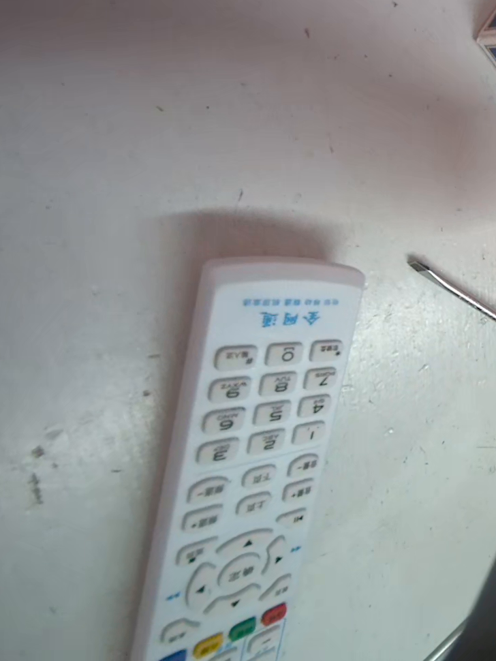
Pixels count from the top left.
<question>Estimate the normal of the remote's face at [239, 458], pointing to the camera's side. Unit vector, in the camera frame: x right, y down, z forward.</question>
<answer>[0.25, 0.40, -0.88]</answer>
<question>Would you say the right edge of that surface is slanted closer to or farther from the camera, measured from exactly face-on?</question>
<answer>farther</answer>
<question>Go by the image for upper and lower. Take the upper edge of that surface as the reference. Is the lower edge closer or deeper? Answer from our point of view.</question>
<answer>deeper</answer>
